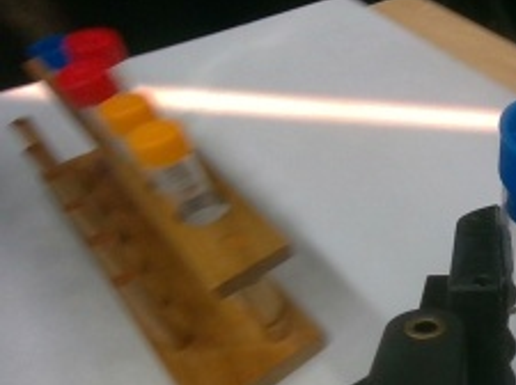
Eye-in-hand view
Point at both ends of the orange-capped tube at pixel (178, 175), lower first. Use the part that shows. (209, 222) and (144, 124)
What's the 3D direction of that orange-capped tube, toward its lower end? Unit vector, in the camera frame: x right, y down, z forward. [0.33, 0.70, 0.63]
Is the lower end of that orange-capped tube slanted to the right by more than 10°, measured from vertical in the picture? yep
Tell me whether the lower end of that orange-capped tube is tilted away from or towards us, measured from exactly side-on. away
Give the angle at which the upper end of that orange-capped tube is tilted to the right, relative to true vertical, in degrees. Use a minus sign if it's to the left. -4
